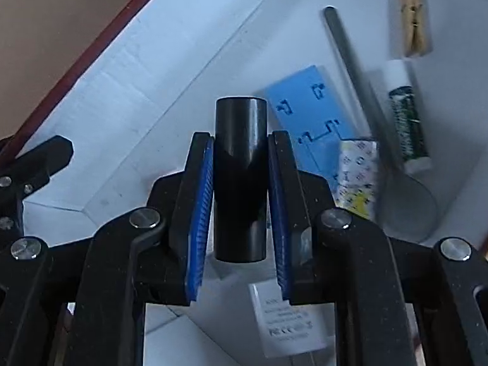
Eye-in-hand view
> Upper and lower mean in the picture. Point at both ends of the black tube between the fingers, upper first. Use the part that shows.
column 244, row 96 and column 239, row 264
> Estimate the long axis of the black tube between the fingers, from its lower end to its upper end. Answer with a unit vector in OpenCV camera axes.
(0.03, -0.99, -0.12)
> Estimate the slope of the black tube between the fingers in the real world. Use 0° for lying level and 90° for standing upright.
13 degrees.
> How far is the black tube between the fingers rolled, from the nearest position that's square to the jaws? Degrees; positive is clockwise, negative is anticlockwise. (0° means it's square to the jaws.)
2
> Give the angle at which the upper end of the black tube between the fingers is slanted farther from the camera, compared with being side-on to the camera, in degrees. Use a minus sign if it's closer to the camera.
-7
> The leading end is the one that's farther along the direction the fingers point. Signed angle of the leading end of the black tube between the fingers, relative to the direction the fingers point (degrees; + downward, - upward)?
-62
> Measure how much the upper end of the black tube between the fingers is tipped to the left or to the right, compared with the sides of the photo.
2 degrees to the right.
